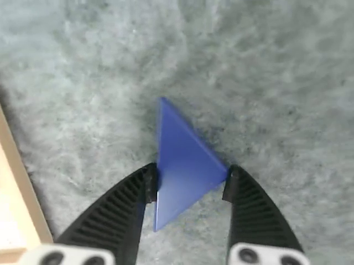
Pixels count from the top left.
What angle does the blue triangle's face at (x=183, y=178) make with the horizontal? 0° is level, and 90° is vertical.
4°
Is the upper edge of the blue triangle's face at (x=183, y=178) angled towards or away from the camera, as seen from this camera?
Towards the camera
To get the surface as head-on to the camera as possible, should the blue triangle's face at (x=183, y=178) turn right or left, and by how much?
Turn it right by 4°
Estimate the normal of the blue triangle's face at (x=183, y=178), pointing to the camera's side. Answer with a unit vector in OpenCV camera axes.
x=-0.08, y=0.25, z=-0.96
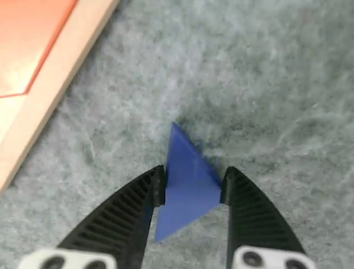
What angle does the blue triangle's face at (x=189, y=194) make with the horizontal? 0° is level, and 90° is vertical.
1°
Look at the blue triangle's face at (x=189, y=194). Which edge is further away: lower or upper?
The lower edge
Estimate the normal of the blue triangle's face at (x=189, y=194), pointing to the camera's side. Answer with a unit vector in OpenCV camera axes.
x=-0.01, y=0.42, z=-0.91
